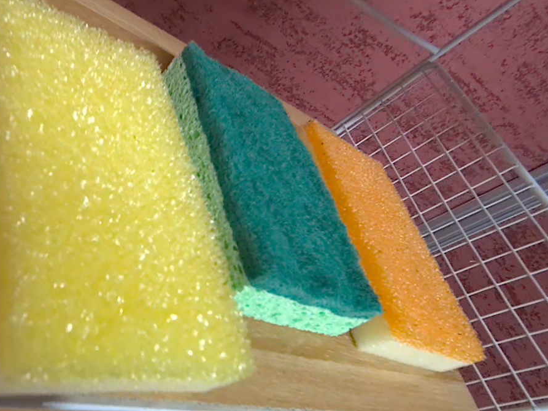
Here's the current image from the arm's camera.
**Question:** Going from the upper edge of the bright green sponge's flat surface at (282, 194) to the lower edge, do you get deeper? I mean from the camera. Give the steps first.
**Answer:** Normal (right, down, forward): [0.76, -0.52, -0.39]
Result: No

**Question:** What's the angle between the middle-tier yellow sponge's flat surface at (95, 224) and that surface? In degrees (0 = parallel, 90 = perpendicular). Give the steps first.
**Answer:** Normal (right, down, forward): [0.75, -0.51, -0.42]
Other normal: [0.76, -0.52, -0.39]
Result: 2°

